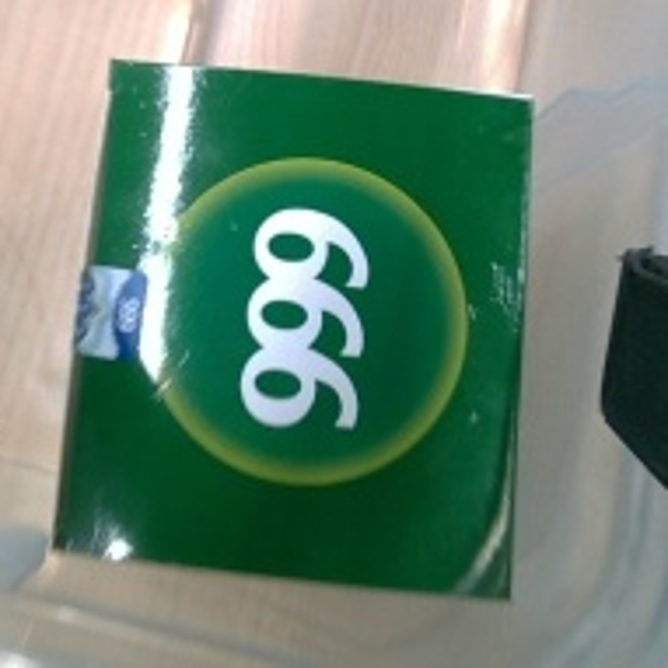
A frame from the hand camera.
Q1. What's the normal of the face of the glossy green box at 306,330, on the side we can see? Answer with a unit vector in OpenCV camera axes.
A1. [0.12, -0.07, -0.99]

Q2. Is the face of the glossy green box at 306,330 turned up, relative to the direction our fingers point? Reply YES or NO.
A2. YES

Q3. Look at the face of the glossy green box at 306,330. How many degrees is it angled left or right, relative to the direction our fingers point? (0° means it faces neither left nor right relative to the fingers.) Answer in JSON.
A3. {"direction": "left", "degrees": 2}

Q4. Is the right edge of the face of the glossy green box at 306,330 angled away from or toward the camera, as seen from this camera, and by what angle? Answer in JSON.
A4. {"direction": "away", "degrees": 5}

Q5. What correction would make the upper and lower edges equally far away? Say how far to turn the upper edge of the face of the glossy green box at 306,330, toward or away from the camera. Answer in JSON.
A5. {"turn": "toward", "degrees": 4}

